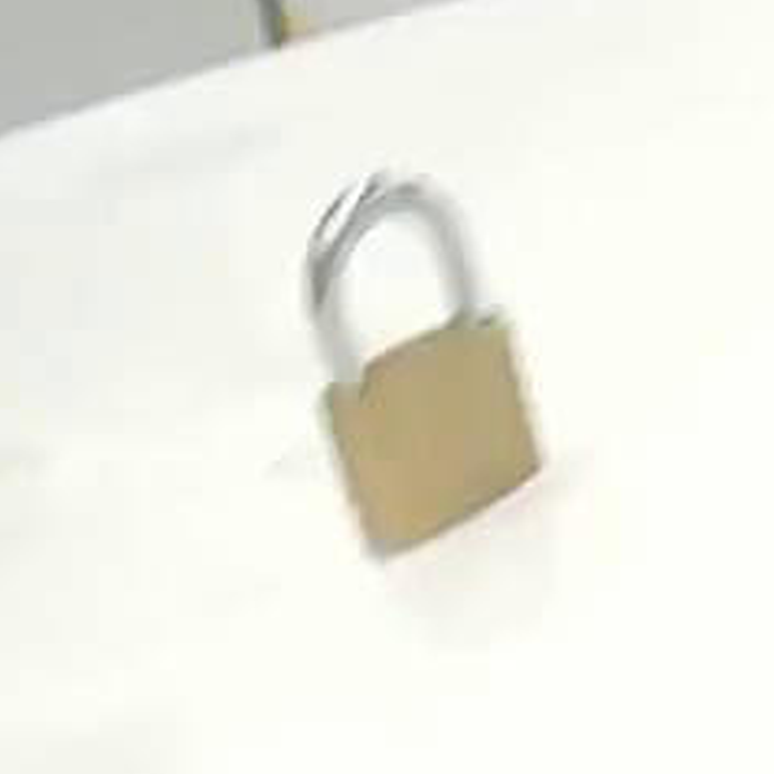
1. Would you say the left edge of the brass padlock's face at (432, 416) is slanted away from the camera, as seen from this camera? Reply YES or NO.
NO
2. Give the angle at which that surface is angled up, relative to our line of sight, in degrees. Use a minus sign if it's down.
-8
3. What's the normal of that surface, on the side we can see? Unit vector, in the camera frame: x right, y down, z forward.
x=0.44, y=0.12, z=-0.89
